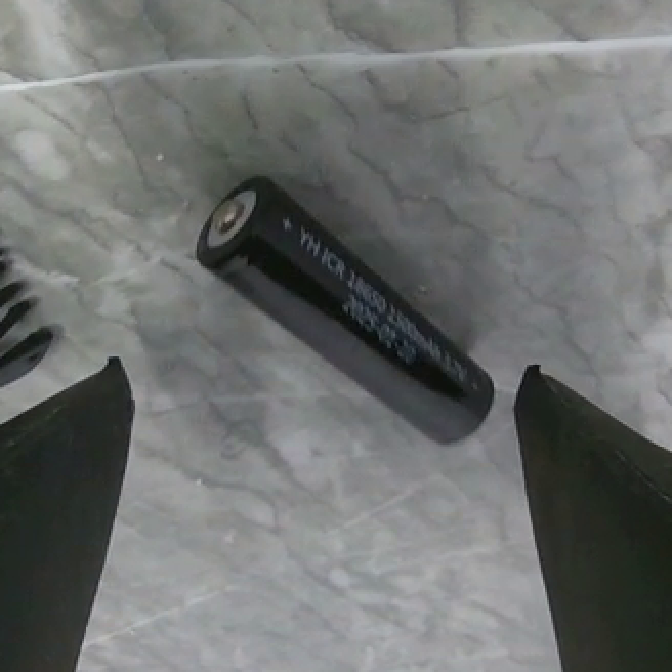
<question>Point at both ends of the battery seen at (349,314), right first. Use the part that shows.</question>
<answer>(480,424) and (218,205)</answer>
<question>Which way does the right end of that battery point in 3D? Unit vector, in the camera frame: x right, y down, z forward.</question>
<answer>[0.66, 0.54, 0.52]</answer>
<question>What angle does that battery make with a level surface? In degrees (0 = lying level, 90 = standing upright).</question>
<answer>2 degrees.</answer>
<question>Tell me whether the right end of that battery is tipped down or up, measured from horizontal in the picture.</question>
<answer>Down.</answer>
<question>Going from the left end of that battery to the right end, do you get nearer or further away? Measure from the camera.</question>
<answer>Further away.</answer>
